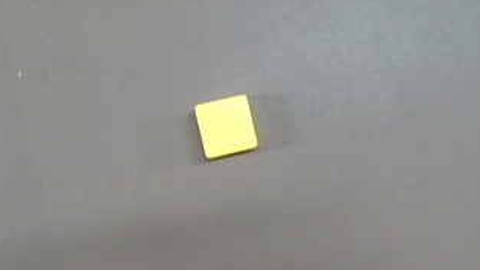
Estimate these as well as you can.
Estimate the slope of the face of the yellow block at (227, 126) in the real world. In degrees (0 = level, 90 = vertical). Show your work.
Normal (right, down, forward): x=-0.10, y=-0.02, z=-1.00
Up: x=-0.06, y=0.02, z=-1.00
Result: 3 deg
